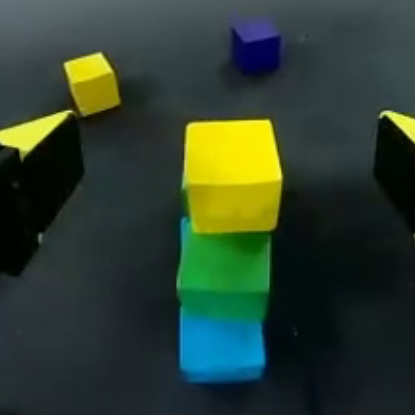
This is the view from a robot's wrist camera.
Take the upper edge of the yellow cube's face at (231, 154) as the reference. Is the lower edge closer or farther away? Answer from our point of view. Closer
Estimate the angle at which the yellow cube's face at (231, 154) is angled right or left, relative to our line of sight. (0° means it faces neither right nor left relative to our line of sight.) 1 deg left
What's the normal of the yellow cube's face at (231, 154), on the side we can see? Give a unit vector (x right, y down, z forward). [-0.05, -0.59, -0.80]
